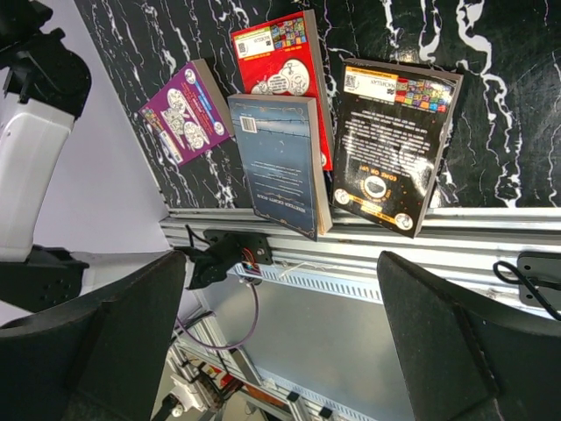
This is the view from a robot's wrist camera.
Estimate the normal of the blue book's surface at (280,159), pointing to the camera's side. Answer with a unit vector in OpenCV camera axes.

[-0.62, 0.49, -0.61]

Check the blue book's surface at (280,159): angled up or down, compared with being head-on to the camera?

down

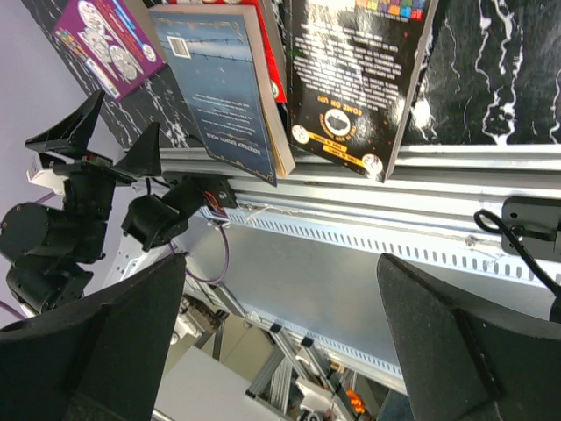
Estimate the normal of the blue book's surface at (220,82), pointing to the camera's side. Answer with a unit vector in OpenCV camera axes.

[-0.57, 0.66, -0.49]

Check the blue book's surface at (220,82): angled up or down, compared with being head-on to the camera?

down

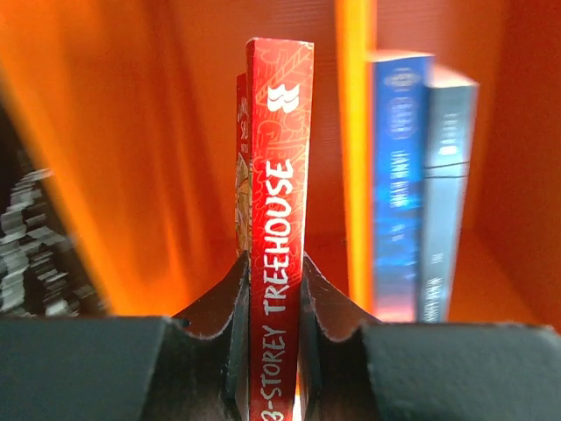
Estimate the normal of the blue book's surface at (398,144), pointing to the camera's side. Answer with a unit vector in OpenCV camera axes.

[-0.17, 0.53, -0.83]

